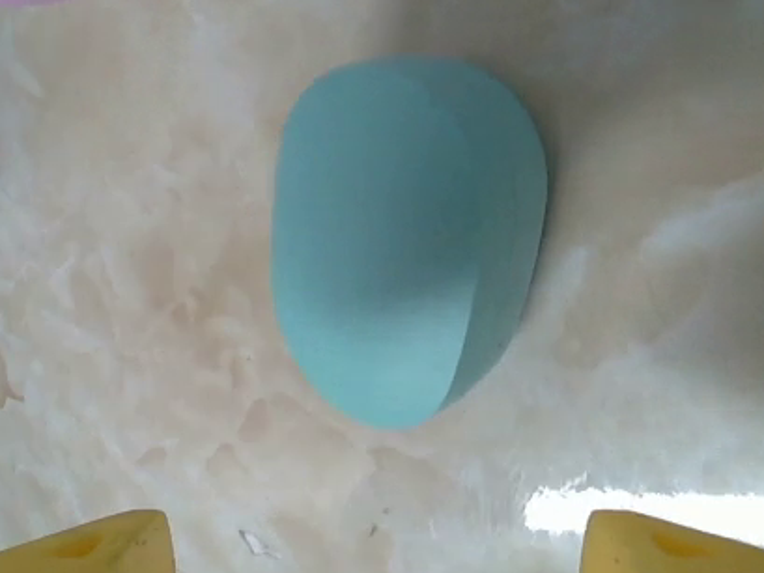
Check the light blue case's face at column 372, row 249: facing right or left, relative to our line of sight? left
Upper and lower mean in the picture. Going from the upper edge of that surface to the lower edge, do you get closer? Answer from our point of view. no
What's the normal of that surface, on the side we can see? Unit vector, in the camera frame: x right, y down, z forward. x=-0.62, y=0.29, z=-0.73
